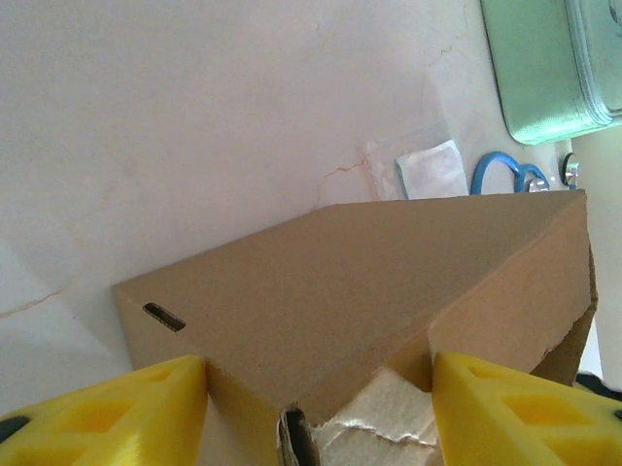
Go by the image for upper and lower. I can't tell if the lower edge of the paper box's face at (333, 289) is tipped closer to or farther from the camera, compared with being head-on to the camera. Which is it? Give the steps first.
Normal (right, down, forward): x=-0.22, y=-0.95, z=-0.24
Result: closer to the camera
